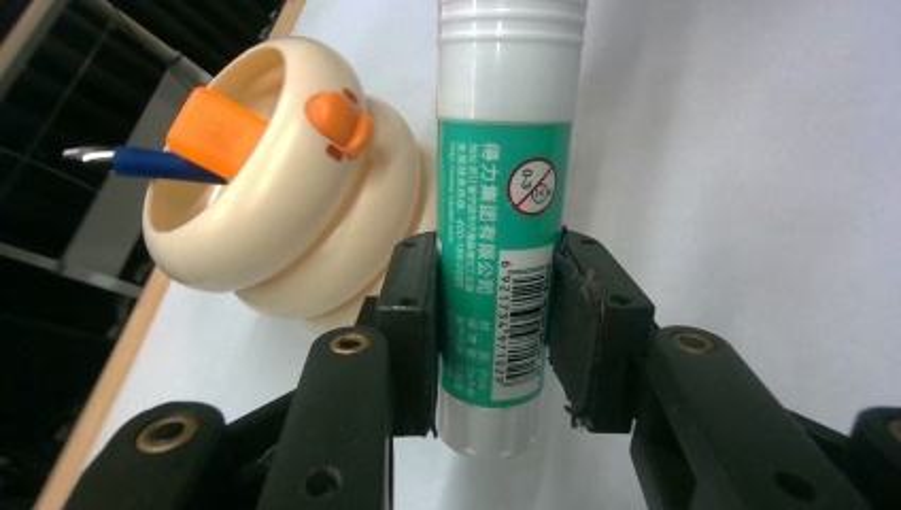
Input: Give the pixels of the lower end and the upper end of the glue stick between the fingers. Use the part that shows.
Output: x=483, y=455 and x=514, y=0
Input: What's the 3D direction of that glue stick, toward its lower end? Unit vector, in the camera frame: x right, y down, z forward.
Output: (-0.04, 0.95, 0.30)
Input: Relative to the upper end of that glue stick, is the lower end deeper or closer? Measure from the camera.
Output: deeper
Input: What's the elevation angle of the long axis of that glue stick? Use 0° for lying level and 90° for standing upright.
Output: 35°
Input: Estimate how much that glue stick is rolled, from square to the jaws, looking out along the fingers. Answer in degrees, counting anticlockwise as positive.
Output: -2
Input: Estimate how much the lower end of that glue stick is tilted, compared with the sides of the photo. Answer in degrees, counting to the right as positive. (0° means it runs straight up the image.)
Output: -4
